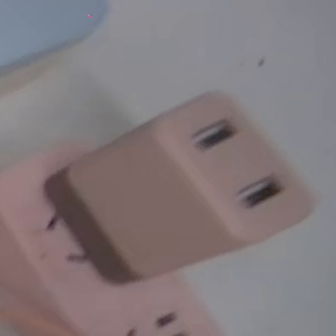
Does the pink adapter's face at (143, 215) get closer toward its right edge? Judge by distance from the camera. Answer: yep
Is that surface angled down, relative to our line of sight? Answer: yep
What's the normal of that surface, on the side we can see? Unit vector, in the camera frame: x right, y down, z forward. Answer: (-0.55, 0.35, -0.76)
